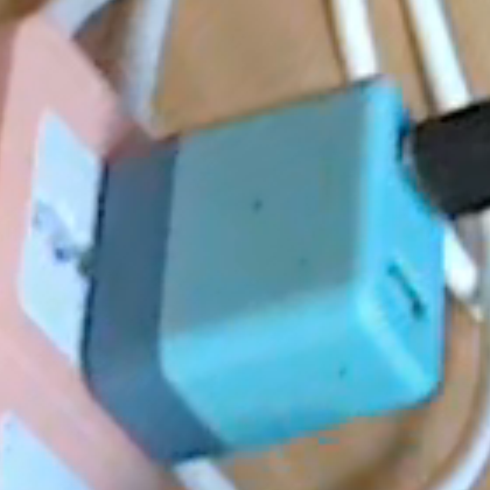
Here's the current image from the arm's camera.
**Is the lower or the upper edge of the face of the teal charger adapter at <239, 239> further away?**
upper

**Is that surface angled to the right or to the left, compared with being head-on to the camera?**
left

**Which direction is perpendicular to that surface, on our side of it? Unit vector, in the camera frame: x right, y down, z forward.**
[-0.41, -0.57, -0.71]

